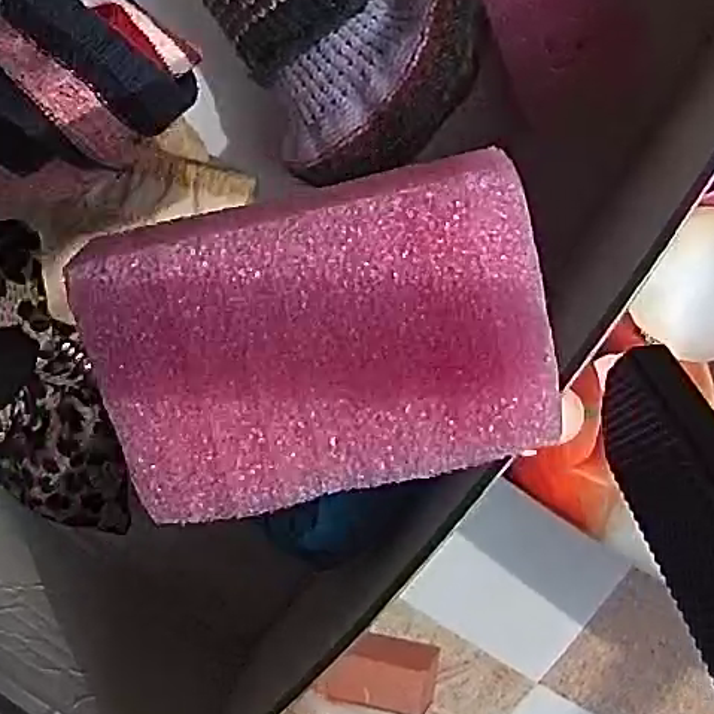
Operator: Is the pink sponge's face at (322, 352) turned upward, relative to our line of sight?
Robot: no
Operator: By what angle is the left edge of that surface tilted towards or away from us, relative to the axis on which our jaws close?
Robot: away from us by 6 degrees
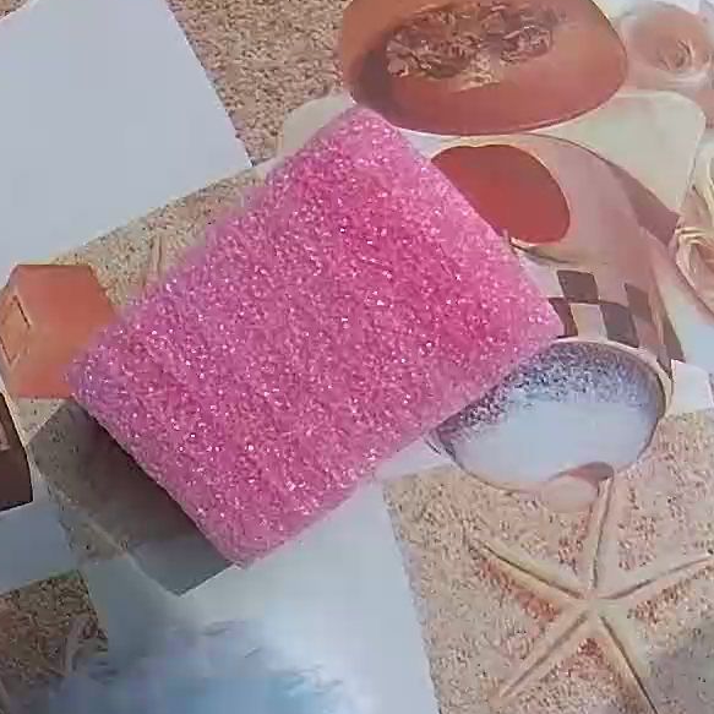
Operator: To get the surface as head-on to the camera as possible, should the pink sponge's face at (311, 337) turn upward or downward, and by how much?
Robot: 0 degrees
